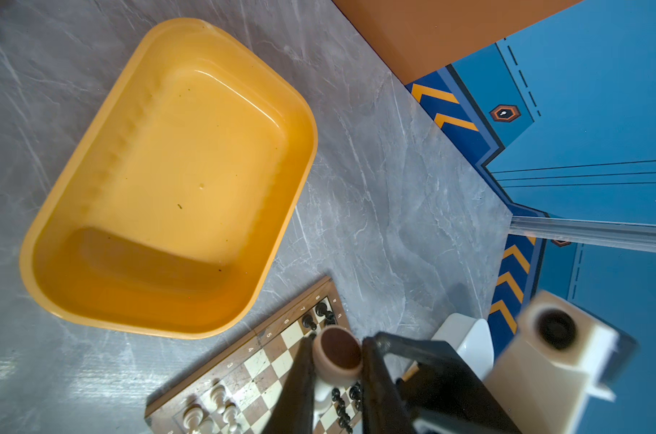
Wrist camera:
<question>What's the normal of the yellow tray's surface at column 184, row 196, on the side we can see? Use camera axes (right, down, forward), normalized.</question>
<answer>[0.52, 0.07, -0.85]</answer>
